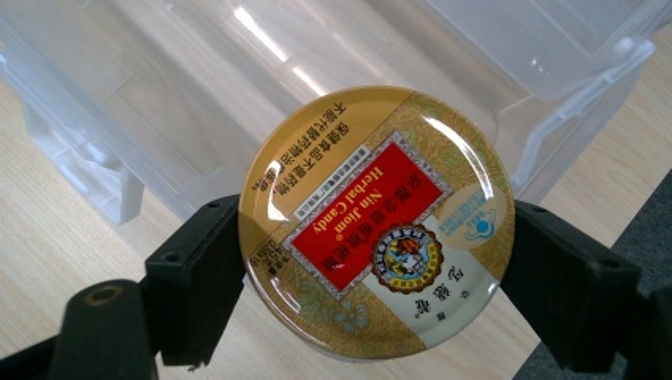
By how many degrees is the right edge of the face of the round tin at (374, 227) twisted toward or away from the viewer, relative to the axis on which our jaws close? 2° toward the viewer
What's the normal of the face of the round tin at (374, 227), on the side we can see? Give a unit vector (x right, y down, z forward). x=-0.03, y=0.00, z=-1.00
